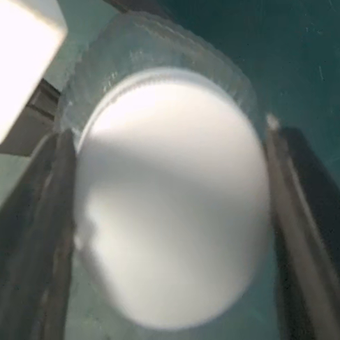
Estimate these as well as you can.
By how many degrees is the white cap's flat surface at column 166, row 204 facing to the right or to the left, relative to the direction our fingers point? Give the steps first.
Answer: Normal (right, down, forward): x=0.06, y=0.44, z=-0.90
Fingers: x=-0.01, y=-0.82, z=0.57
Result: To the right by 3°.
